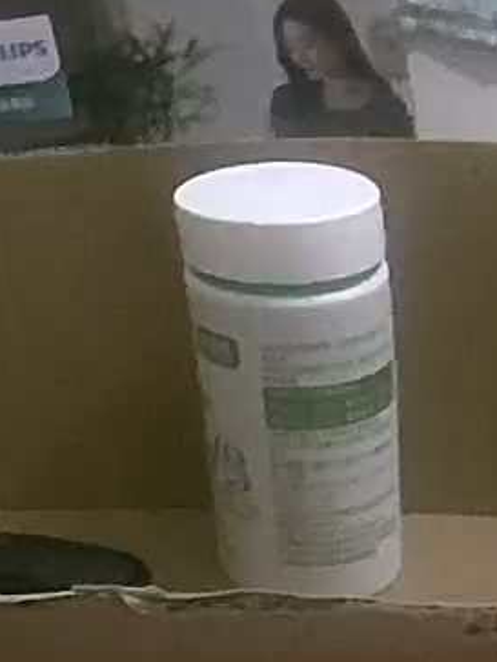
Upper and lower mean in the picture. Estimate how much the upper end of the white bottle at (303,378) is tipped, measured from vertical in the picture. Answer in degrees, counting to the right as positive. -5
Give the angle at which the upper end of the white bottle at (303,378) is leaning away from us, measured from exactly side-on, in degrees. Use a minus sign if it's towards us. -24
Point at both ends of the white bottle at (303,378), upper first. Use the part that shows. (278,161) and (315,598)
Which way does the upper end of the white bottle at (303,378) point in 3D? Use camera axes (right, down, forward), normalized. x=-0.07, y=-0.93, z=-0.37
